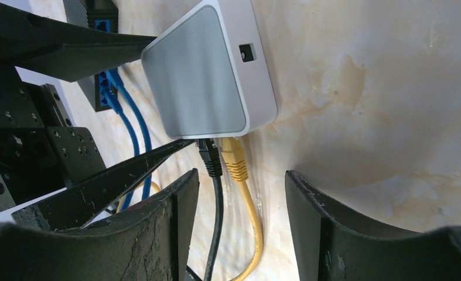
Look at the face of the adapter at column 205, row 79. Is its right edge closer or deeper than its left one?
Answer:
closer
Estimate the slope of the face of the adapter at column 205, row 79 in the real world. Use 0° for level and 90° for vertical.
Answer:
1°
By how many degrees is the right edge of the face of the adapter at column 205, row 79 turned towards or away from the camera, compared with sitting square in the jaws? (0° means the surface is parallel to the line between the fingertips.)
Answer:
44° towards
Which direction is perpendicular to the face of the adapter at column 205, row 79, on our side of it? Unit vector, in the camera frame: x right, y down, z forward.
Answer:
[-0.74, 0.33, -0.59]
